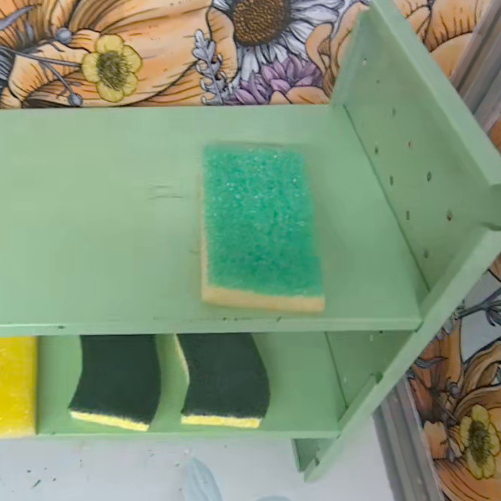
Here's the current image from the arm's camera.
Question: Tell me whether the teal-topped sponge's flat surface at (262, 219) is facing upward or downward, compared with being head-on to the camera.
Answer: Upward

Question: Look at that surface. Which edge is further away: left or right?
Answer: The right edge

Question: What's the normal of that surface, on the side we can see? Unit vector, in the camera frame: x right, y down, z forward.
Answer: (0.18, -0.64, -0.75)

